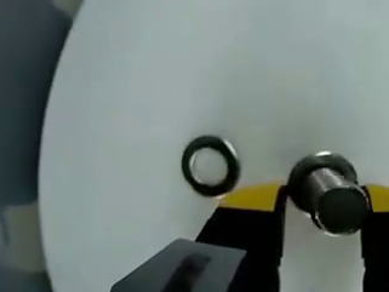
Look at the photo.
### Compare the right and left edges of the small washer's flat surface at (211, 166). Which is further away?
left

